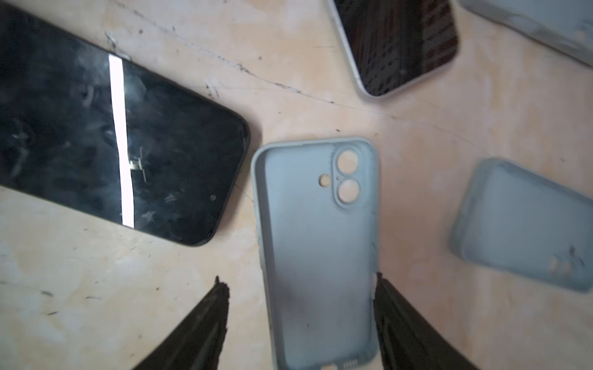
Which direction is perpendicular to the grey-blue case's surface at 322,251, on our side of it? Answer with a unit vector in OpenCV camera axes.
[0.18, 0.16, -0.97]

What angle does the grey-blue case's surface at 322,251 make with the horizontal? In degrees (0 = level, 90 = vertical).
0°

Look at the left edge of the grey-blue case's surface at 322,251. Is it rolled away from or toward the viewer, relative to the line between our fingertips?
Toward

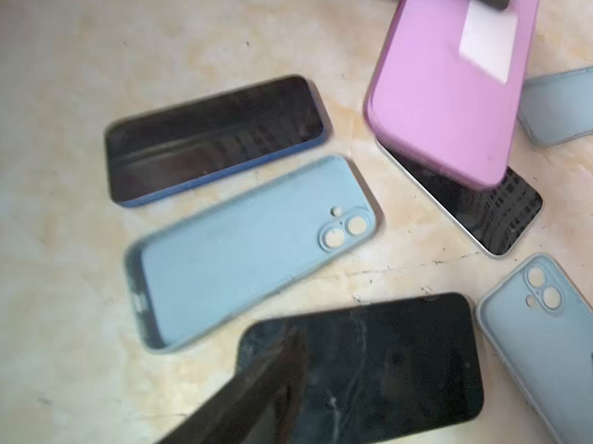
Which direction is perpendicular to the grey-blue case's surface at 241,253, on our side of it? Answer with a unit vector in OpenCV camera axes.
[-0.25, -0.33, -0.91]

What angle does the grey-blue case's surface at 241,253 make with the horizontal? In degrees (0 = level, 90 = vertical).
1°

